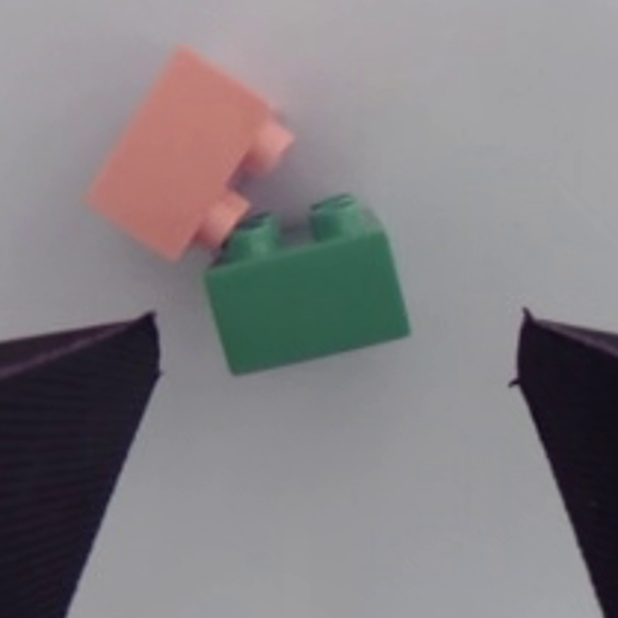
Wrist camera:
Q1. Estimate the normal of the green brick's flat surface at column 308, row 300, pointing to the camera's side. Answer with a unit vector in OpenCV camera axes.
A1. (-0.01, 0.28, -0.96)

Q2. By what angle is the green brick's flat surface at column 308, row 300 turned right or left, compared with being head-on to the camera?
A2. 1° left

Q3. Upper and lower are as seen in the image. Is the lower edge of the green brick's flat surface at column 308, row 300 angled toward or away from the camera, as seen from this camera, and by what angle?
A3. 15° away

